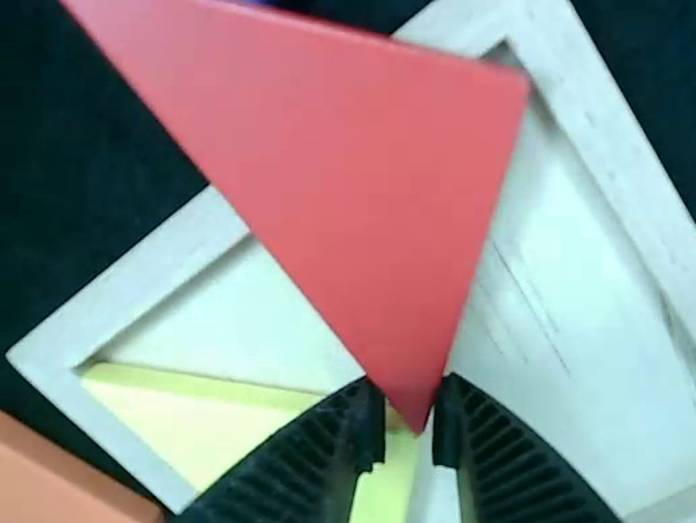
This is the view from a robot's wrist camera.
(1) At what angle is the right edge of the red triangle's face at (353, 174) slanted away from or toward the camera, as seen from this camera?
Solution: toward by 5 degrees
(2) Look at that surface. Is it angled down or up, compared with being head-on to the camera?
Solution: down
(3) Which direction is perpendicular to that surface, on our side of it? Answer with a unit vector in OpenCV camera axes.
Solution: [-0.10, 0.37, -0.92]
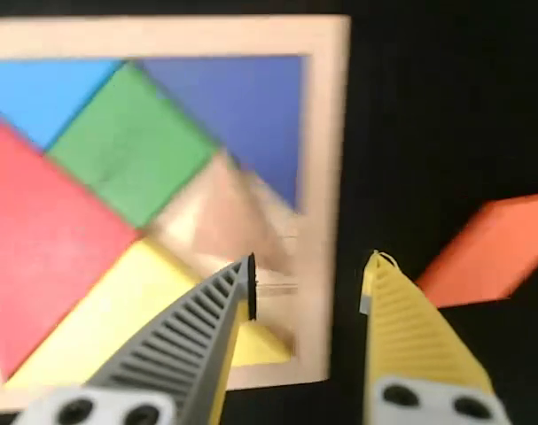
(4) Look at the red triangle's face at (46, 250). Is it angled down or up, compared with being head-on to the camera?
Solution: down
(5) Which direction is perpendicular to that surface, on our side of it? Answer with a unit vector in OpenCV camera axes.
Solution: [0.05, 0.27, -0.96]
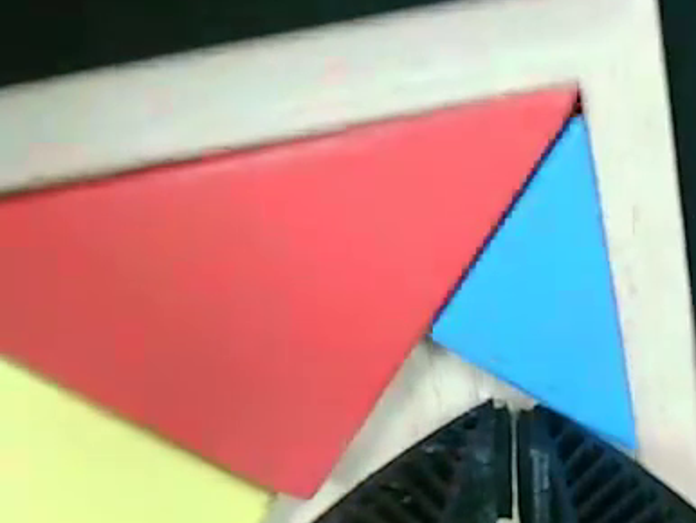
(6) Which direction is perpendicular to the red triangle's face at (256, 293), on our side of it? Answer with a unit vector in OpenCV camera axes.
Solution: [-0.12, 0.30, -0.94]
